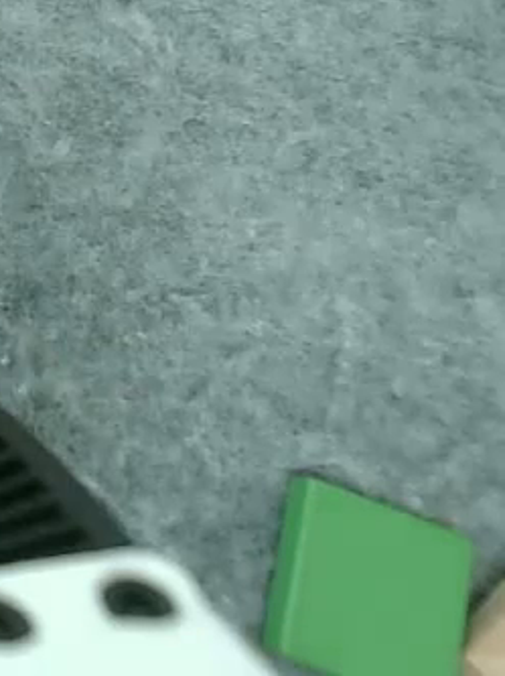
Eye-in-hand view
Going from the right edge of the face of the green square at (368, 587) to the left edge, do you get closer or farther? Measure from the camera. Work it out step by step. Normal (right, down, forward): [0.45, -0.25, -0.86]
Result: Closer
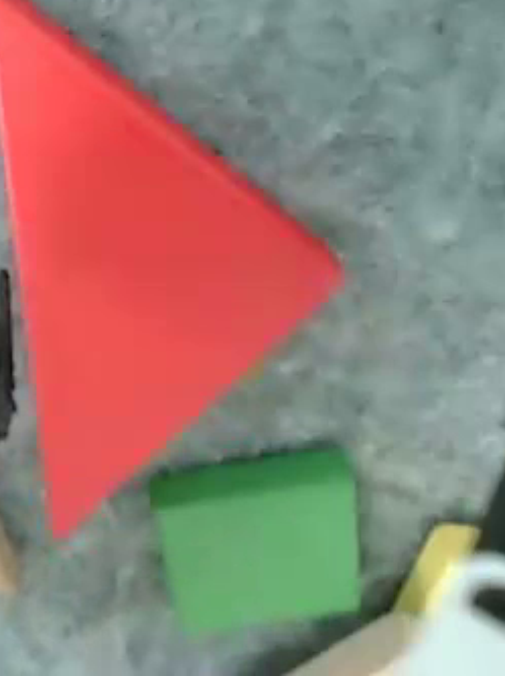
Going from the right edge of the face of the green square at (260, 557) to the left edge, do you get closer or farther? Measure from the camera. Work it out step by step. Normal (right, down, forward): [0.18, 0.59, -0.79]
Result: Closer
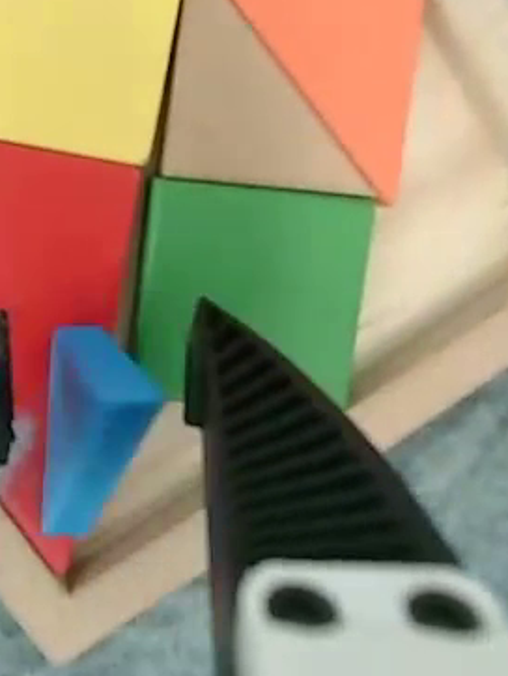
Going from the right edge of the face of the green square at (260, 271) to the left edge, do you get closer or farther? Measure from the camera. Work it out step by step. Normal (right, down, forward): [0.22, 0.26, -0.94]
Result: Closer
